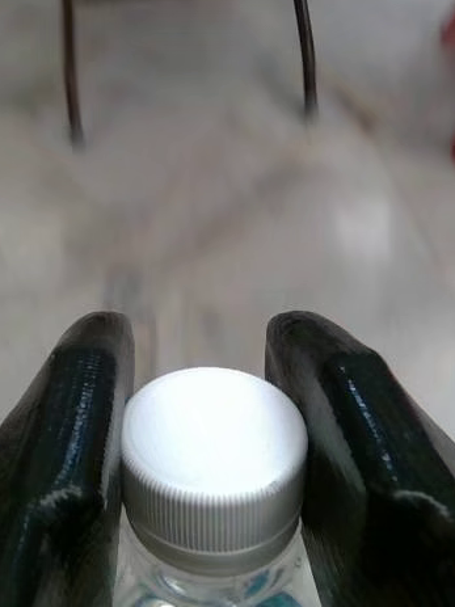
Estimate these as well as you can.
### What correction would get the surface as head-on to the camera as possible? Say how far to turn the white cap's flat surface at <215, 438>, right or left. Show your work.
Normal (right, down, forward): (0.02, -0.84, -0.55)
Result: turn it left by 1°

